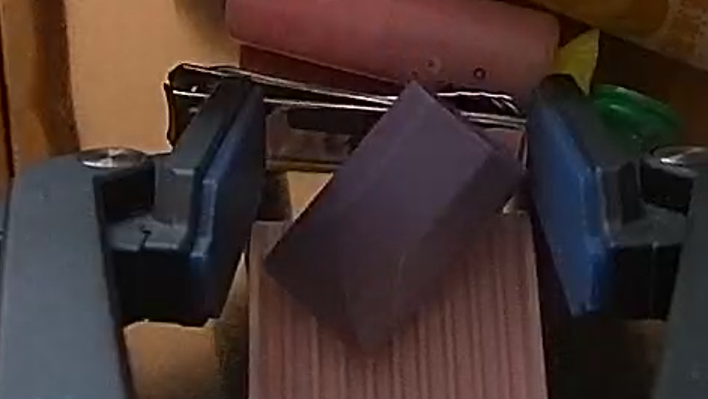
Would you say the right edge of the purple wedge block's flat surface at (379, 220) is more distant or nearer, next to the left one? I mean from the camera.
Nearer.
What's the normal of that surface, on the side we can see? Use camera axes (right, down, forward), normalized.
x=-0.26, y=0.01, z=-0.97
